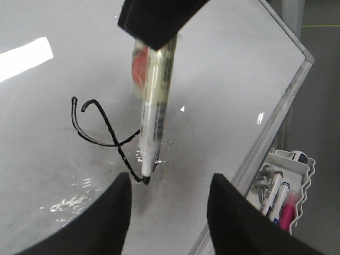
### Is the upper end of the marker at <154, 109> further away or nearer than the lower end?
Nearer.

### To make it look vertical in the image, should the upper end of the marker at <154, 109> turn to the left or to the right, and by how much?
Turn it to the left by 7 degrees.

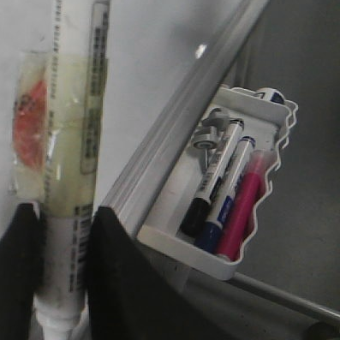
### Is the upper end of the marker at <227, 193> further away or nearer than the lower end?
Further away.

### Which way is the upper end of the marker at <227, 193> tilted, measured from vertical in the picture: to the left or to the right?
To the right.

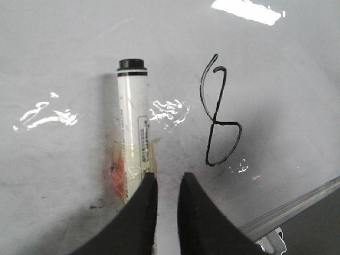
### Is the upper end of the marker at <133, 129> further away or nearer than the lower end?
Nearer.

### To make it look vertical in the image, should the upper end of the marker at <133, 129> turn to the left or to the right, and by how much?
Turn it to the right by 1 degree.

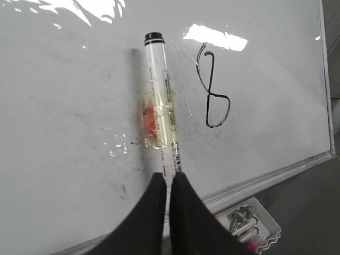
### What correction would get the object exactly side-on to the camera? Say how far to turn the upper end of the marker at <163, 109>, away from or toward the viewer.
Turn it away from the viewer by 2 degrees.

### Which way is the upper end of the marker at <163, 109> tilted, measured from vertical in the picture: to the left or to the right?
To the left.

